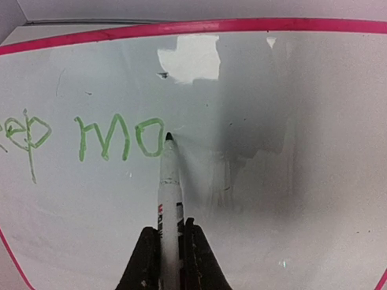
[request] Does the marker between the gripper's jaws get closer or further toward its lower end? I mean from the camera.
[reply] Closer.
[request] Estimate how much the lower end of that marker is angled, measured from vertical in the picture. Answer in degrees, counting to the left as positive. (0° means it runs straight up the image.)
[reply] -2
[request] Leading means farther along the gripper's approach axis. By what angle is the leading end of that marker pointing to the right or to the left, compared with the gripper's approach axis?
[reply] Left by 1°.
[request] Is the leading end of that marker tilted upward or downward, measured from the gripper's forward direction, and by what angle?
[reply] Down by 4°.
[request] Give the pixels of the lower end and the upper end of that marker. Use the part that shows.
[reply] (x=173, y=289) and (x=168, y=132)
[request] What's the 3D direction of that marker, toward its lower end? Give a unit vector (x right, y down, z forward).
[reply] [0.09, 0.52, -0.85]
